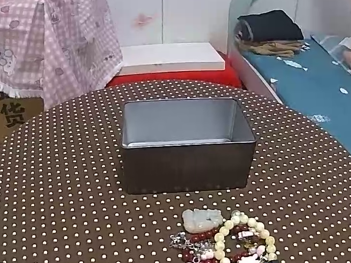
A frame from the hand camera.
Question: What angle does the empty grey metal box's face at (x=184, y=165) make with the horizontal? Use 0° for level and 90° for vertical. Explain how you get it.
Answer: Normal (right, down, forward): x=0.11, y=0.57, z=-0.81
Up: x=0.01, y=-0.81, z=-0.59
Result: 89 degrees.

